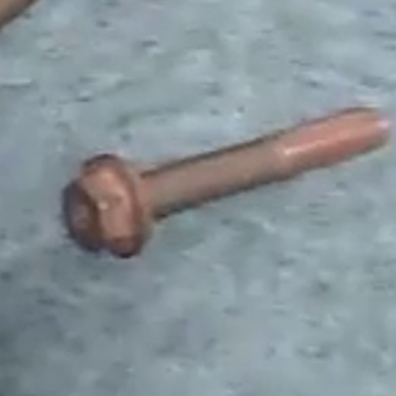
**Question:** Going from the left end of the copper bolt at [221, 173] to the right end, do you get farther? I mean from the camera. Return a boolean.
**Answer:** True

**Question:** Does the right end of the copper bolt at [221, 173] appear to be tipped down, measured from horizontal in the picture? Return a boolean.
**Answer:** False

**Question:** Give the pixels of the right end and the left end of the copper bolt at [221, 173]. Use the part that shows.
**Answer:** [390, 125] and [63, 218]

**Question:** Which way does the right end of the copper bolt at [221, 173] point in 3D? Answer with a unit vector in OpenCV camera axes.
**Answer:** [0.77, -0.24, 0.59]

